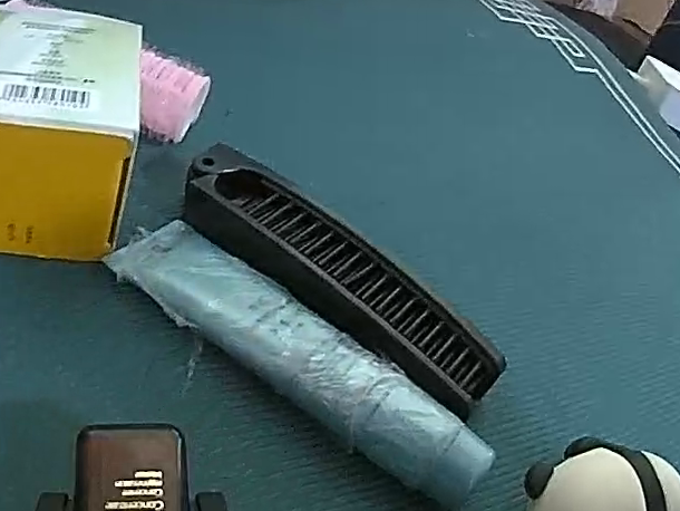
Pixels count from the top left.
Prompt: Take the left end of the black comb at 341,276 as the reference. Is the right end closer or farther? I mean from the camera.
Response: Closer.

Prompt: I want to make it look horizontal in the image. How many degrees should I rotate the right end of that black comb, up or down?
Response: Turn it 37° up.

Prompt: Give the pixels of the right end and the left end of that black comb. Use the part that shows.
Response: 487,392 and 189,167

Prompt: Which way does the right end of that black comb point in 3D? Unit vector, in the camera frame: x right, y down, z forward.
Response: [0.79, 0.57, -0.23]

